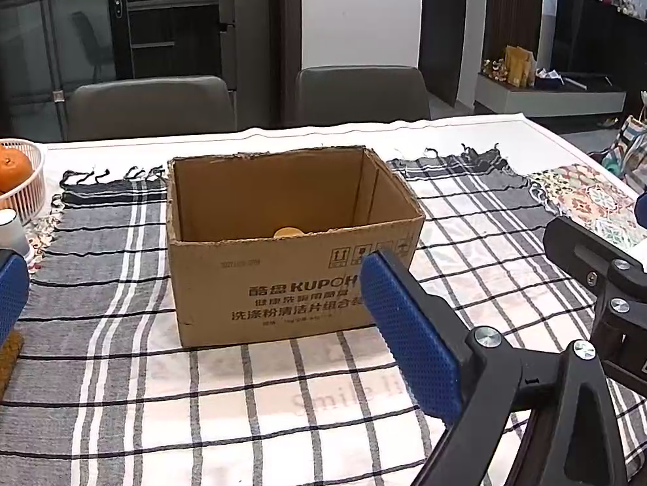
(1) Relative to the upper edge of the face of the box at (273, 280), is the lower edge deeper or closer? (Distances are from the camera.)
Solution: deeper
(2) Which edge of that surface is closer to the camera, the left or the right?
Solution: left
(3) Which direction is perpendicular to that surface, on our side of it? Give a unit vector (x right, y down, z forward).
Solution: x=0.28, y=0.65, z=-0.71
